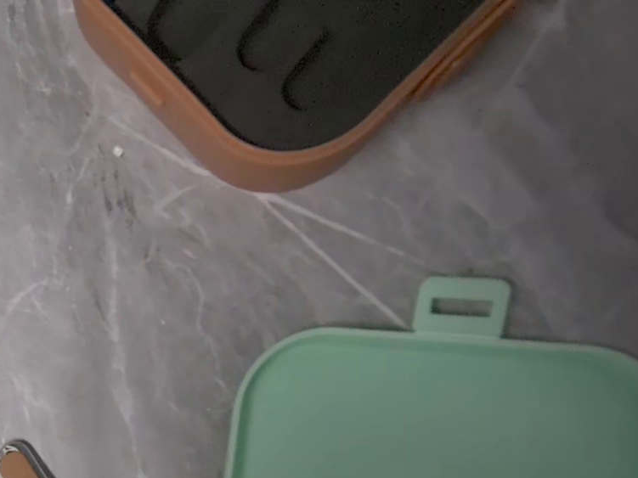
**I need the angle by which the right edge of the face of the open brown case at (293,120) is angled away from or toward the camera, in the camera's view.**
away from the camera by 13 deg

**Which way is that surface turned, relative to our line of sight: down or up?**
up

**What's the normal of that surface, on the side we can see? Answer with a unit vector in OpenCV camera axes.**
x=0.26, y=-0.38, z=-0.89

